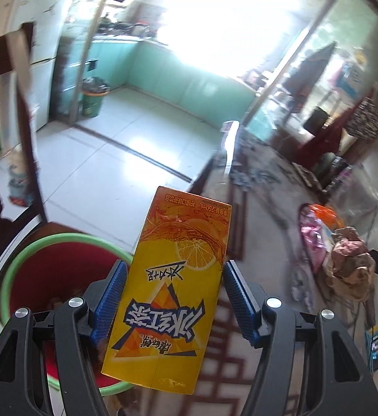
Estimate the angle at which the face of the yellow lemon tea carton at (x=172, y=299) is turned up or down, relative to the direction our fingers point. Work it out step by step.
Normal (right, down, forward): [0.14, -0.50, -0.86]
Fingers: [-0.08, -0.23, 0.97]
Result: 43° up

